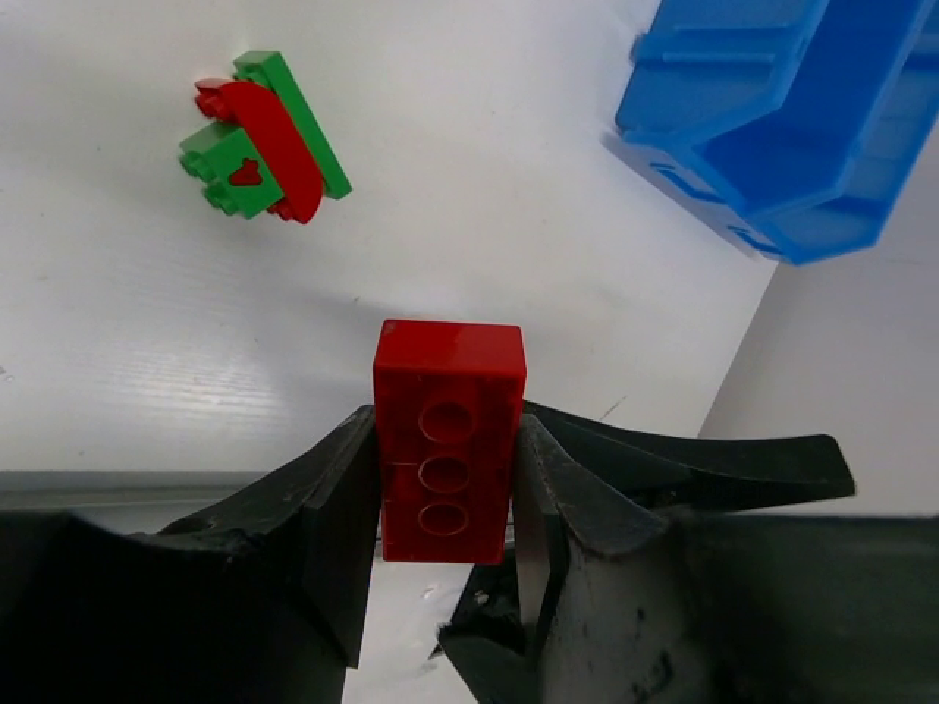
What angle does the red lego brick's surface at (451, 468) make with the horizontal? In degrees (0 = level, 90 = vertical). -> 39°
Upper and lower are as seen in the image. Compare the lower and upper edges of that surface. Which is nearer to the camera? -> upper
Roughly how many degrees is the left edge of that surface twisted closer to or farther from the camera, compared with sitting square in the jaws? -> 2° closer
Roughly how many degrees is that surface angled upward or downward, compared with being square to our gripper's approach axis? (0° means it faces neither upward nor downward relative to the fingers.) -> 17° up
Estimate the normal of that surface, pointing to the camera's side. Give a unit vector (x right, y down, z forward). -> [0.02, 0.54, -0.84]
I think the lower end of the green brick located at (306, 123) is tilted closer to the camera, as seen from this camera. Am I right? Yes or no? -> no
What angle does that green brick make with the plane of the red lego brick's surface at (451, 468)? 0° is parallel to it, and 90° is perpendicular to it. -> 12°
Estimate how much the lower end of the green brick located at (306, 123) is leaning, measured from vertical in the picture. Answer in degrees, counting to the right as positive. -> 31
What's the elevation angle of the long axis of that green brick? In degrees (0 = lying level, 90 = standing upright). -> 0°
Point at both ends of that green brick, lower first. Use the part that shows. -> (347, 193) and (259, 45)
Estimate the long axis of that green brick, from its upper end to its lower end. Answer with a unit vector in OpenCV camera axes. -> [0.35, 0.65, 0.67]
